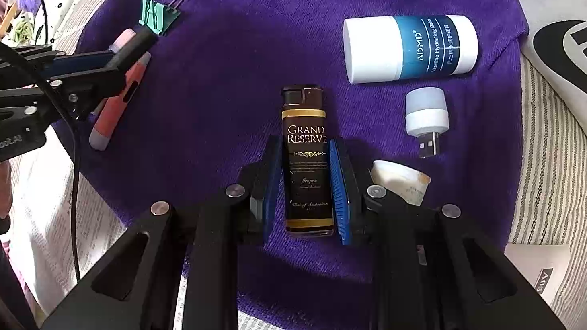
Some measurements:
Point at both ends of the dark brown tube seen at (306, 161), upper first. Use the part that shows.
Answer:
(300, 85) and (313, 236)
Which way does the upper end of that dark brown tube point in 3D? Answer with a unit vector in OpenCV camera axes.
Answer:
(-0.07, -0.99, 0.12)
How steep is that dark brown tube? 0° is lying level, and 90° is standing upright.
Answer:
1°
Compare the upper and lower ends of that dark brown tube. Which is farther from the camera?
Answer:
The upper end
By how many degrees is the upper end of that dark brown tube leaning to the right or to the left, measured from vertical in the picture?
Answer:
To the left by 5°
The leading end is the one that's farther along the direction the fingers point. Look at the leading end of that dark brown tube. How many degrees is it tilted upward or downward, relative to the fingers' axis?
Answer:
Upward by 49°
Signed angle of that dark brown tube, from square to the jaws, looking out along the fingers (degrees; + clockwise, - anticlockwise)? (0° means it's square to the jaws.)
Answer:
-6
